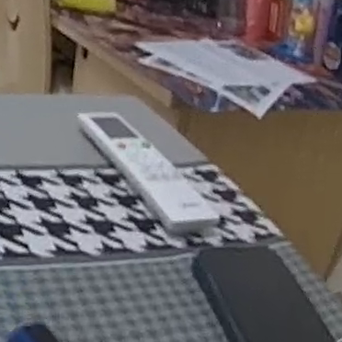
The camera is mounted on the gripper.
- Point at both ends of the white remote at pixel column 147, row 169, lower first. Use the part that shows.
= column 207, row 233 and column 84, row 107
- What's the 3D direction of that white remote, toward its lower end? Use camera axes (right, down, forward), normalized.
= x=0.53, y=0.47, z=-0.70
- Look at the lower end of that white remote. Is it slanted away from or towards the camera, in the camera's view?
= towards
